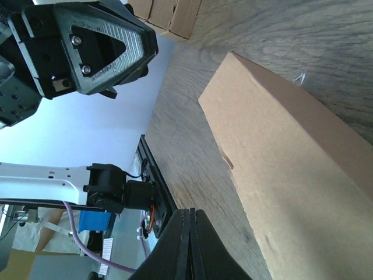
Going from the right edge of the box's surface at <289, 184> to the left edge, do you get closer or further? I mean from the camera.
Further
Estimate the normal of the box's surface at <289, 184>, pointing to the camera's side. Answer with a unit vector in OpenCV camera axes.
x=-0.89, y=-0.18, z=-0.42
